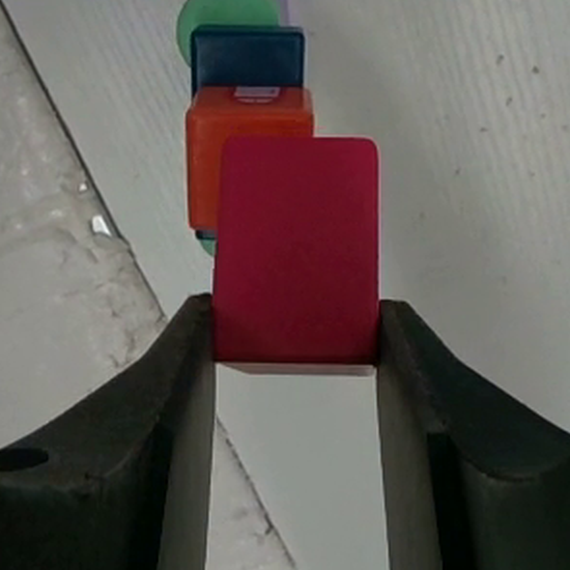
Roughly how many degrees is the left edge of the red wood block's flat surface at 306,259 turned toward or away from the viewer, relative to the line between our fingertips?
0 degrees
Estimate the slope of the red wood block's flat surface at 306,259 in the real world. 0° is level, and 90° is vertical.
32 degrees
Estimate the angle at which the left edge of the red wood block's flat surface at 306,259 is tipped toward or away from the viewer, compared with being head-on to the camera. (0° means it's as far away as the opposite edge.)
0 degrees
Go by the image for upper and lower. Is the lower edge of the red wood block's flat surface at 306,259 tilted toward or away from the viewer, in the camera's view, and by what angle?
toward by 8 degrees
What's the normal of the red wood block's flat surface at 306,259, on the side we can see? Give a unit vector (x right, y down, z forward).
(-0.03, -0.11, -0.99)
